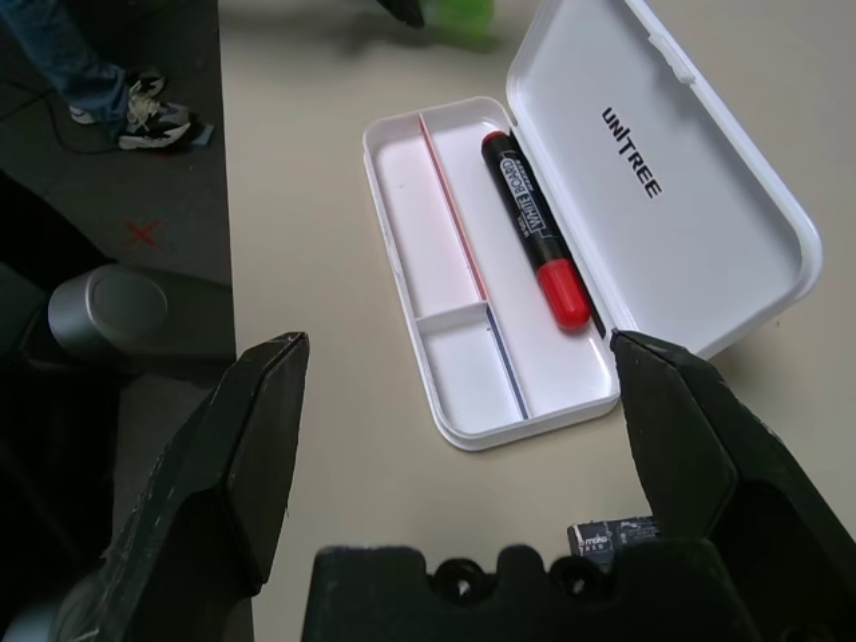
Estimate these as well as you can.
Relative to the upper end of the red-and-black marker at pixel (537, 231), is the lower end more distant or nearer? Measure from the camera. Nearer
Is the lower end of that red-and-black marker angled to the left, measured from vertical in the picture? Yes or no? No
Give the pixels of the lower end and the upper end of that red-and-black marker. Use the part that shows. (580, 328) and (492, 132)
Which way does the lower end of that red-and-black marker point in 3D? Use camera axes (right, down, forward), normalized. x=0.26, y=0.87, z=-0.42
